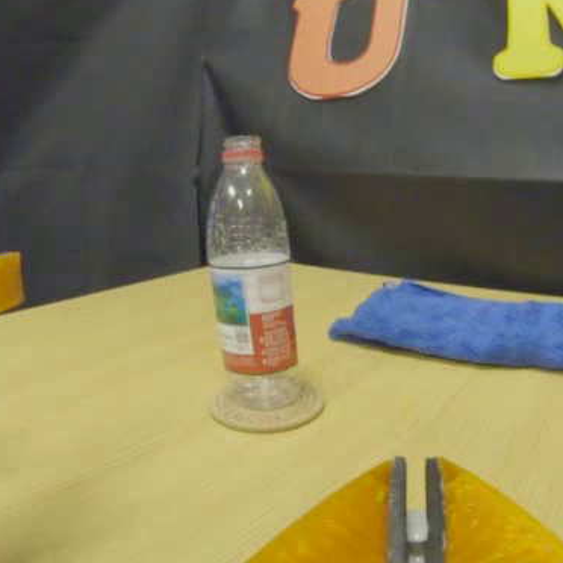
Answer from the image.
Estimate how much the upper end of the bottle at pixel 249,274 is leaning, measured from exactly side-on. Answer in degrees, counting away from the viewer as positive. -4
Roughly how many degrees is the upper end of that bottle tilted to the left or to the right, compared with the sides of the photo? 5 degrees left
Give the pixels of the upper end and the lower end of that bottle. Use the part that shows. 244,136 and 267,411
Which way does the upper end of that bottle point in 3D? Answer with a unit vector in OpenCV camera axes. x=-0.07, y=-0.99, z=-0.09
